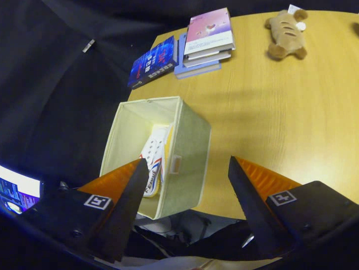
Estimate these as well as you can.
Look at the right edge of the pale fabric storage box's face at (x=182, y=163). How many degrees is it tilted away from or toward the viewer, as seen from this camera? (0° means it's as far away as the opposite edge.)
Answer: 60 degrees away.
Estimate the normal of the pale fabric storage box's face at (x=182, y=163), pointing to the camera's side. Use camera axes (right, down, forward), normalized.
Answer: x=0.85, y=0.04, z=-0.53
